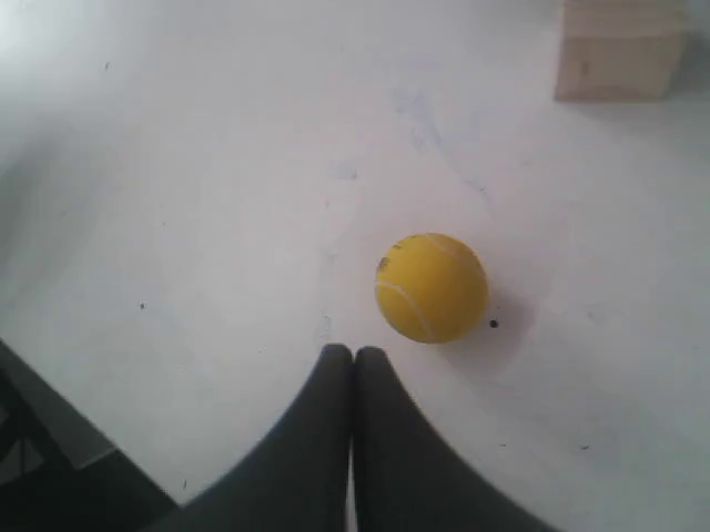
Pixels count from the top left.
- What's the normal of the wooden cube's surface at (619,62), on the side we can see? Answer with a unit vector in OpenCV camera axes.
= x=-0.16, y=0.96, z=-0.24
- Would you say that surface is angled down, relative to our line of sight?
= yes
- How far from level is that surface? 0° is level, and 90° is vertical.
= 89°
